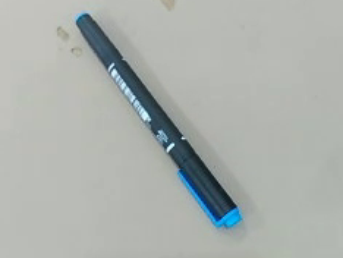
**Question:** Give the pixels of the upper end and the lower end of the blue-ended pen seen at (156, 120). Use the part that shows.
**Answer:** (79, 15) and (232, 226)

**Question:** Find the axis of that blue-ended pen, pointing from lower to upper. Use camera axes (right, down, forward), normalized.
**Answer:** (-0.56, -0.77, 0.31)

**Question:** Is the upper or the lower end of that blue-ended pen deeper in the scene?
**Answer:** Upper

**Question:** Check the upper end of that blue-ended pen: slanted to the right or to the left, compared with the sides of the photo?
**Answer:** Left

